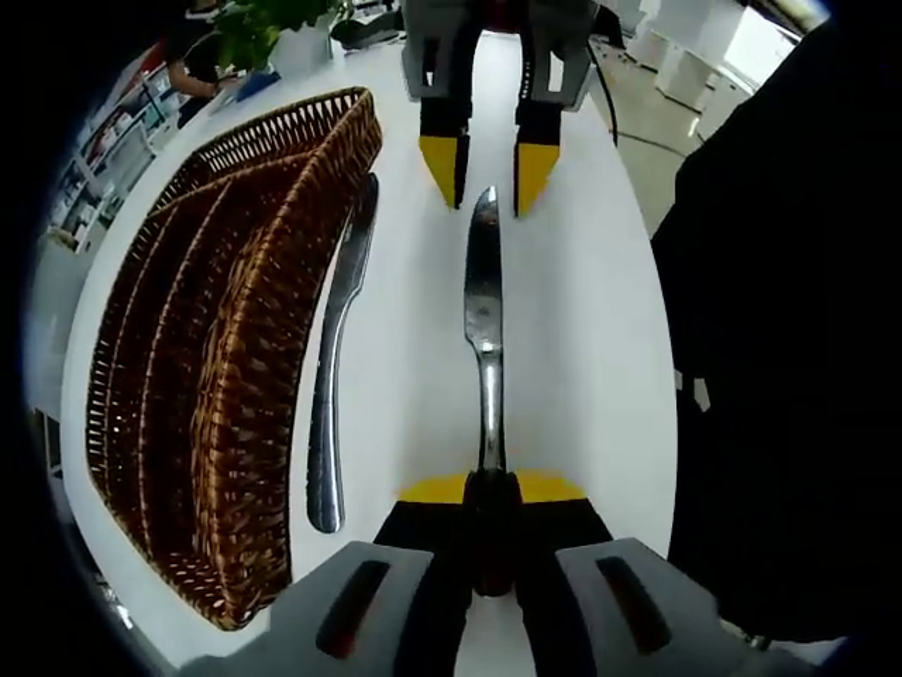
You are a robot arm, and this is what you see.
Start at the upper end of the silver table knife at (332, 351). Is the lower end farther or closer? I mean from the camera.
Closer.
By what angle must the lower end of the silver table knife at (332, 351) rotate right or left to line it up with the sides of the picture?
Turn it right by 8°.
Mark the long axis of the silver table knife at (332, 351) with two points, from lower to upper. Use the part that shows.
(324, 532) and (376, 175)
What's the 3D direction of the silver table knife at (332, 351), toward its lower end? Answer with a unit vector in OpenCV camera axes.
[-0.03, 0.94, -0.34]
